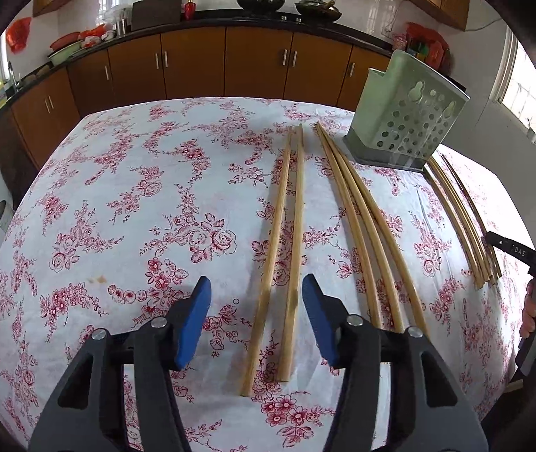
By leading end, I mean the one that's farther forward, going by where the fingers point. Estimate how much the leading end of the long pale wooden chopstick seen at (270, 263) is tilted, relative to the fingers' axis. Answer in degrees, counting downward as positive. -40
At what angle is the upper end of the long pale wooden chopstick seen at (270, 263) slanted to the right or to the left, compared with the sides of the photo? 10° right
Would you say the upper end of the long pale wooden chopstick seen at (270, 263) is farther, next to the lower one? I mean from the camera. Yes
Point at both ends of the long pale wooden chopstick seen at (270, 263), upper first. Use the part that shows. (291, 127) and (243, 396)
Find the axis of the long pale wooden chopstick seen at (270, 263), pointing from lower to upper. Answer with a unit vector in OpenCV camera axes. [0.16, -0.81, 0.57]
